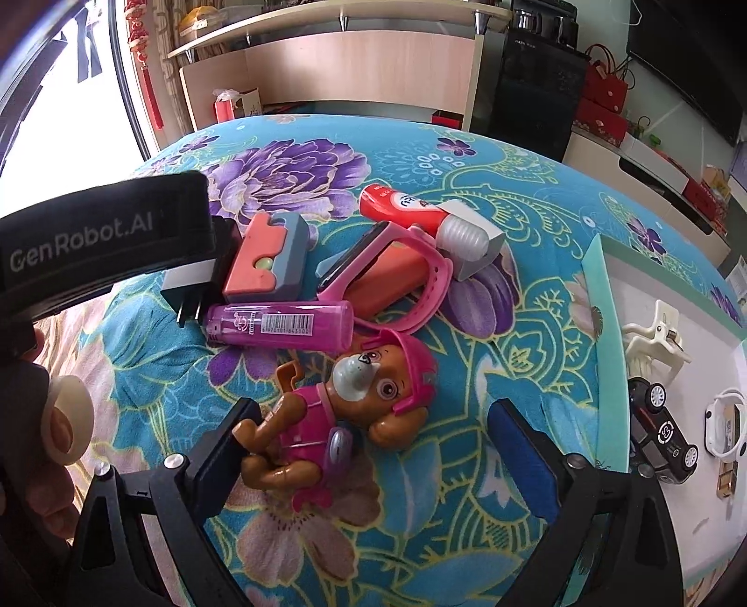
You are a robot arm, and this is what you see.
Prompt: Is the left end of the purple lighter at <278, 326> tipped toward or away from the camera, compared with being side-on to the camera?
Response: away

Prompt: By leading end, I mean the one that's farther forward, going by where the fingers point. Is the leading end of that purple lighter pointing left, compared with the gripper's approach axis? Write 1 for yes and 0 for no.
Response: 1

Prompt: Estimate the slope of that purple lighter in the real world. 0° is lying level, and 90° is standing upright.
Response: 15 deg

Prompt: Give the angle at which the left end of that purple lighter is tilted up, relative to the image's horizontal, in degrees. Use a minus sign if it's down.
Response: 2

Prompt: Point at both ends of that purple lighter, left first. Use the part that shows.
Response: <204, 323> and <353, 328>

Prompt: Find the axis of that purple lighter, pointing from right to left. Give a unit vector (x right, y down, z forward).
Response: (-0.96, 0.00, 0.29)

